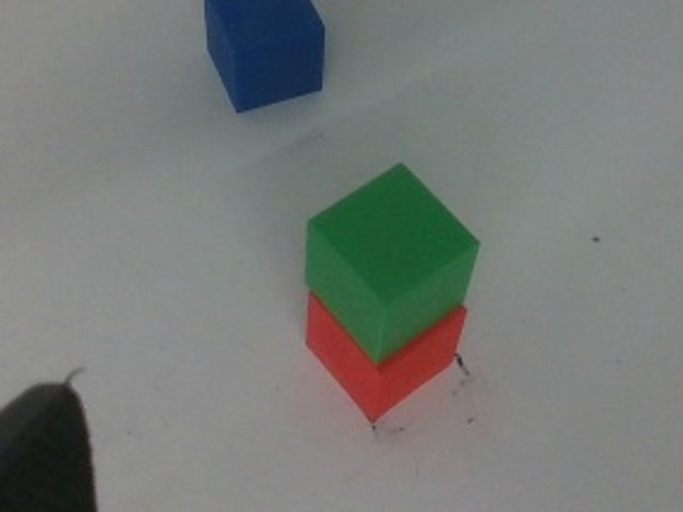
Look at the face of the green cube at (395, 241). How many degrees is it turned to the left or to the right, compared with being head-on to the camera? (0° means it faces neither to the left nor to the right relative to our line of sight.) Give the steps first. Normal (right, down, forward): (0.02, -0.47, -0.88)
Result: To the right by 4 degrees
